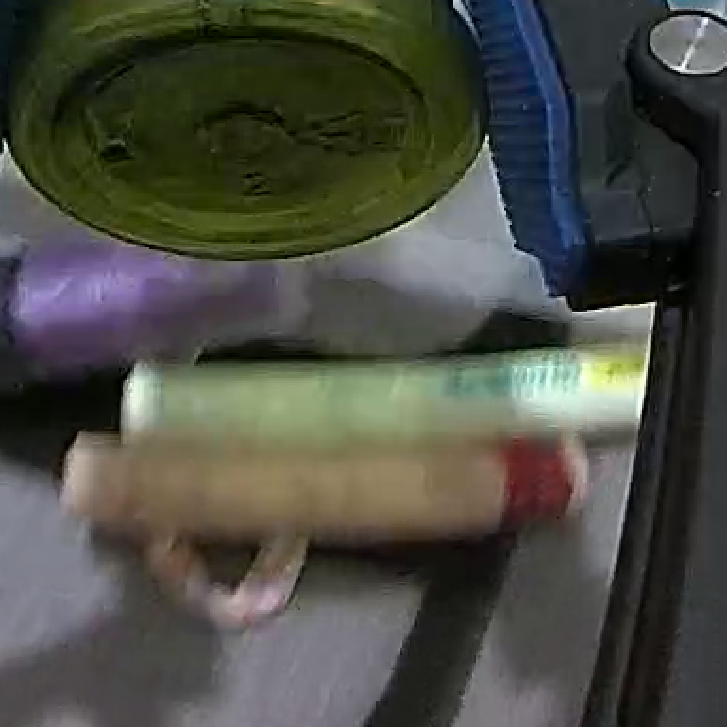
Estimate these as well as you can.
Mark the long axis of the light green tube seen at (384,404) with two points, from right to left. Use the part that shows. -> (649,382) and (118,397)
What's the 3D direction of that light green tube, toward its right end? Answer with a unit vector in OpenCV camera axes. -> (0.99, 0.00, 0.12)
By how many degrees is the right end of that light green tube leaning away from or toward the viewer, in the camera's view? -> Away by 8 deg.
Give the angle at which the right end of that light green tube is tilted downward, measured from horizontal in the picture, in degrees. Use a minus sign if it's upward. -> -2
